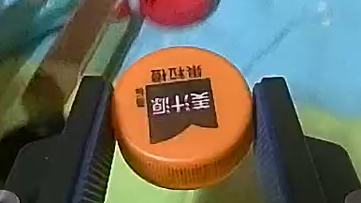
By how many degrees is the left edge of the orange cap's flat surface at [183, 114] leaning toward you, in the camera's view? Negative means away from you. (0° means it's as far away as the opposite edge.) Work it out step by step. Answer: Normal (right, down, forward): [-0.05, -0.46, -0.89]
Result: -3
